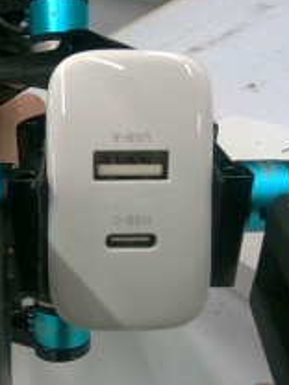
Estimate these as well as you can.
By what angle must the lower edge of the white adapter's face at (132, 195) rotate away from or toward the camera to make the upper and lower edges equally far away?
turn it 6 degrees toward the camera
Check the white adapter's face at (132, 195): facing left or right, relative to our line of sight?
right
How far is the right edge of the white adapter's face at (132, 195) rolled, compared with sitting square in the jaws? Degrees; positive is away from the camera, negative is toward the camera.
1
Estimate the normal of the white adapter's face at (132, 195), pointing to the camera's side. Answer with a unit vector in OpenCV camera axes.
[0.19, 0.10, -0.98]
